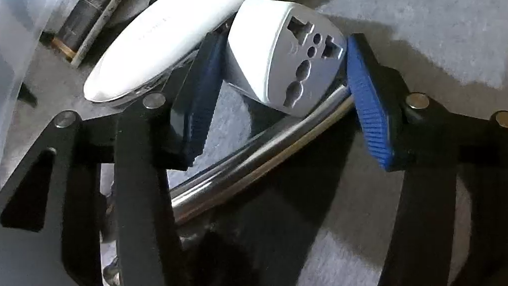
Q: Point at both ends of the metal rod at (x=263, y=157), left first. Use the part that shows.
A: (x=167, y=212) and (x=352, y=91)
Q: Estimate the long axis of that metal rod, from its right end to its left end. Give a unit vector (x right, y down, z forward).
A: x=-0.81, y=0.57, z=0.11
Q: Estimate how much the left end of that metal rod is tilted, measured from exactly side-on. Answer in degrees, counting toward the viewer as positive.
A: -8
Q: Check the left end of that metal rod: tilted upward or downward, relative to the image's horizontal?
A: down
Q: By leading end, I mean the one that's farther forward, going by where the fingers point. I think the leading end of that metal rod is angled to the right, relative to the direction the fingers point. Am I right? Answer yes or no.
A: yes
